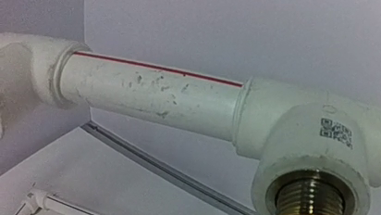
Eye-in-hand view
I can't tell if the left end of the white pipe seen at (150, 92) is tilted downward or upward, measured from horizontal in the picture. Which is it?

Upward

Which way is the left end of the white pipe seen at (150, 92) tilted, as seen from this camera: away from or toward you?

Away from me

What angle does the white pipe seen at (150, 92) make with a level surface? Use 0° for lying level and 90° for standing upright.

2 deg

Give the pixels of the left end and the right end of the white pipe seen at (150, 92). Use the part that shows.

(62, 69) and (237, 115)

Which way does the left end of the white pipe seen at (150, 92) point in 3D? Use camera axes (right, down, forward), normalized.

[-0.92, -0.26, 0.28]

